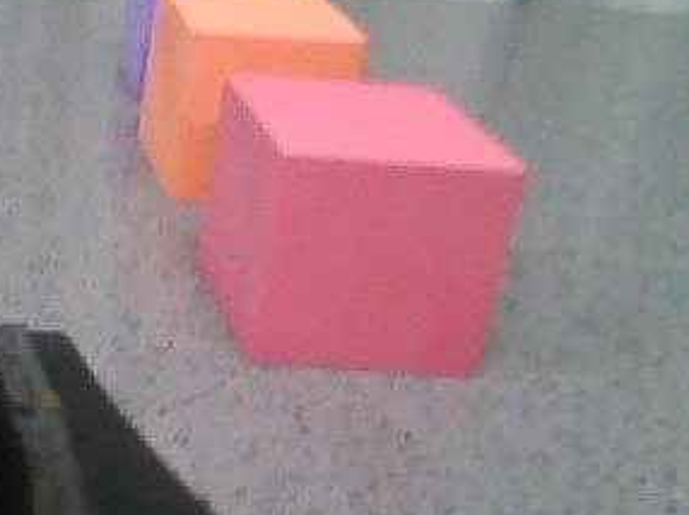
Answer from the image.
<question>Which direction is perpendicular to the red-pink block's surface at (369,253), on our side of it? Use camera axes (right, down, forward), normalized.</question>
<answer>[0.25, 0.48, -0.84]</answer>
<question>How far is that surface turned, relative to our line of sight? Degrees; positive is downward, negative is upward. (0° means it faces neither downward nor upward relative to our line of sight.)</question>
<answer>29</answer>
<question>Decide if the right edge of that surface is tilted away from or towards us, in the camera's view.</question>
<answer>away from us</answer>
